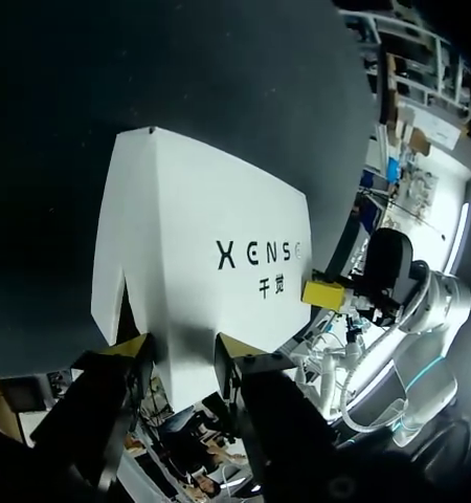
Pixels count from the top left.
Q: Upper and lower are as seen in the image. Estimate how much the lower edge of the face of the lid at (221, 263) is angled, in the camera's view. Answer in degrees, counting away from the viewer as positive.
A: 3
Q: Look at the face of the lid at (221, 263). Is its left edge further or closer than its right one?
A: closer
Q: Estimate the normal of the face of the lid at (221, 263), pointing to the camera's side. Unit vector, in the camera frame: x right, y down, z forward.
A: x=0.79, y=-0.01, z=-0.62
